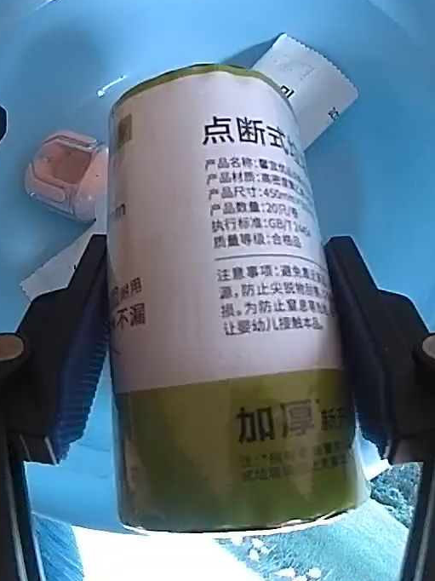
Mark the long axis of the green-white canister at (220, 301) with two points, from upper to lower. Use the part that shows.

(193, 65) and (249, 531)

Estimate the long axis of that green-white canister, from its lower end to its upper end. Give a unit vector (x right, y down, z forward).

x=-0.11, y=-0.97, z=0.20

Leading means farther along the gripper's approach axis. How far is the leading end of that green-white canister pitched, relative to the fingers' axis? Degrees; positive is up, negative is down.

44

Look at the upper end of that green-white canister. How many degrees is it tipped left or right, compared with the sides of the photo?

left by 7°

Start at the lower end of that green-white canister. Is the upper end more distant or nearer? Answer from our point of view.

more distant

